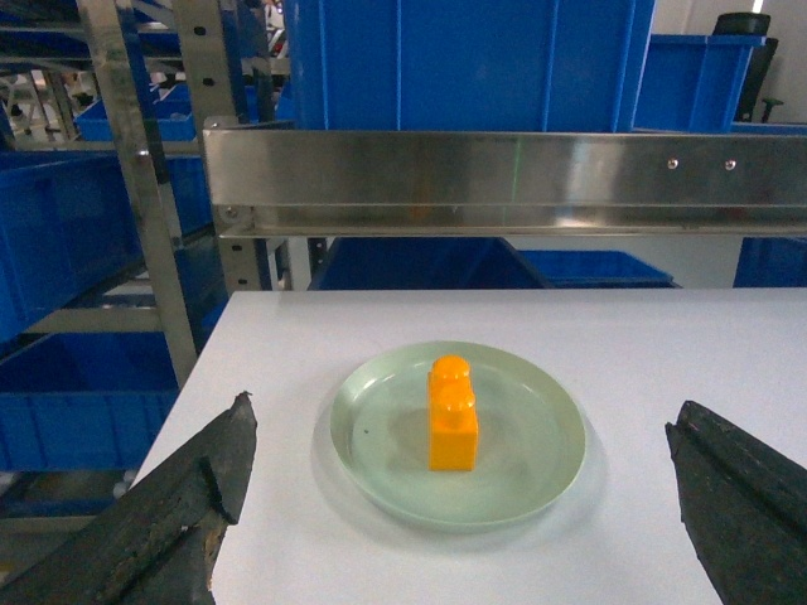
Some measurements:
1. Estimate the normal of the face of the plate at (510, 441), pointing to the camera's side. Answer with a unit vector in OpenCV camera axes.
[0.01, -0.85, -0.52]
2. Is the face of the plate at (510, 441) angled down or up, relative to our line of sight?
Up.
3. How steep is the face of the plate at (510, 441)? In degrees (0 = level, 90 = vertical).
2°.
